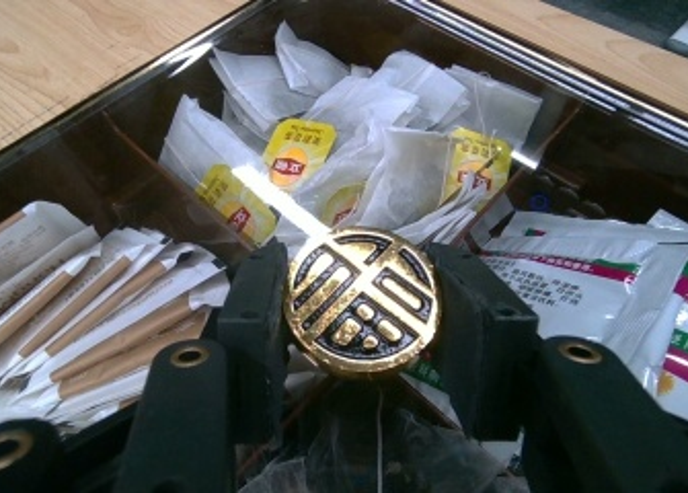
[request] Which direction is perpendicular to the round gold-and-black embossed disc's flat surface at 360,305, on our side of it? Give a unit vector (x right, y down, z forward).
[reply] (-0.04, -0.54, -0.84)
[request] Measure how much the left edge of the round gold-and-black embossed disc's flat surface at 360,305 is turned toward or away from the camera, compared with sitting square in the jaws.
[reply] 6 degrees away.
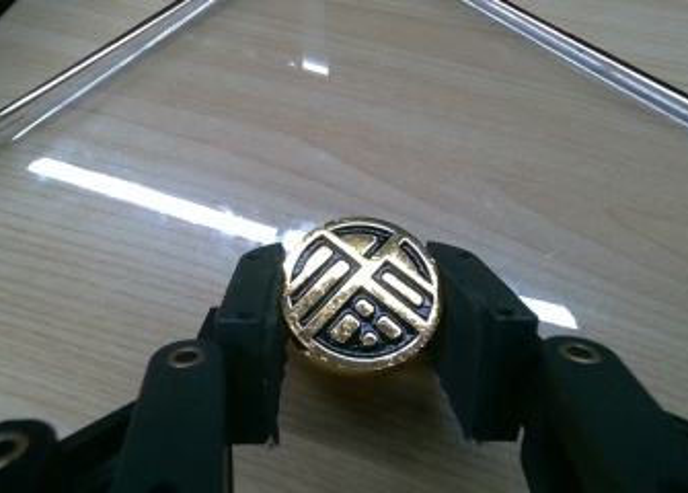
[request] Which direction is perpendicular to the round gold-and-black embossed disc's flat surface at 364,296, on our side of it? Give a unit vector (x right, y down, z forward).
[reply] (-0.03, -0.39, -0.92)
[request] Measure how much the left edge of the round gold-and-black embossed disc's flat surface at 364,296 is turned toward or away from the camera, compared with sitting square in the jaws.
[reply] 5 degrees away.
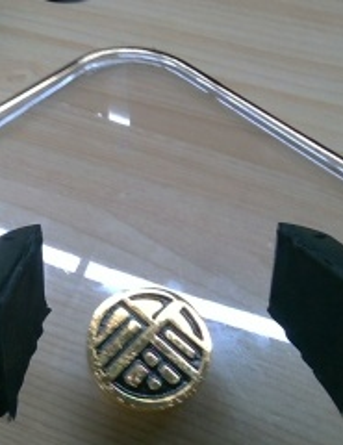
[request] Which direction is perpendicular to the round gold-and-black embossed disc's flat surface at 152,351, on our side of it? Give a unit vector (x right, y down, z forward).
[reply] (0.09, -0.46, -0.88)
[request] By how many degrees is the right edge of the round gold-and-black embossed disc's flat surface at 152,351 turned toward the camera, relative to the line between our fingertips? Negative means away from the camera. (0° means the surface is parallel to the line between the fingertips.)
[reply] 1
